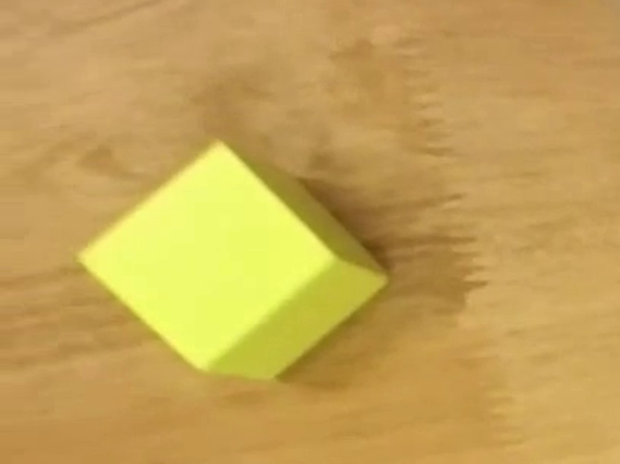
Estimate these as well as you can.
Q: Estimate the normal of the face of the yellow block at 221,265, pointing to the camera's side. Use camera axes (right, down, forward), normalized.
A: [-0.29, -0.02, -0.96]
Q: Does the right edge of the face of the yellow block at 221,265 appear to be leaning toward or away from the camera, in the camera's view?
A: toward the camera
